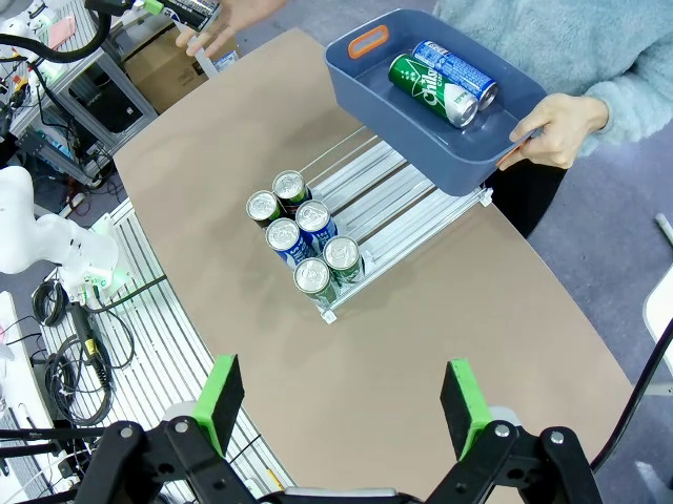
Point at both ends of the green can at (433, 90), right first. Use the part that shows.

(473, 119) and (392, 63)

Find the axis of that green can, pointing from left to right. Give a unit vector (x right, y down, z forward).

[0.66, 0.68, -0.33]

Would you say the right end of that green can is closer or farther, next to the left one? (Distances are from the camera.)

closer

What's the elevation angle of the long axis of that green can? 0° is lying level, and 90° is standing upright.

1 degree

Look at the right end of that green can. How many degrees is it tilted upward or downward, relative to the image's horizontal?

downward by 35 degrees

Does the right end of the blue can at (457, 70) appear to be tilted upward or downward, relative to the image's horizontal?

downward

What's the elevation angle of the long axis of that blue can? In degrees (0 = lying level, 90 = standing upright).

1 degree

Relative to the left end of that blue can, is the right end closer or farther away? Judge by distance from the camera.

closer

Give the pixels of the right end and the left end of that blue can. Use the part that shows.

(495, 96) and (417, 45)

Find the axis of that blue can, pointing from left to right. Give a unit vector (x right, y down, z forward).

[0.66, 0.68, -0.32]

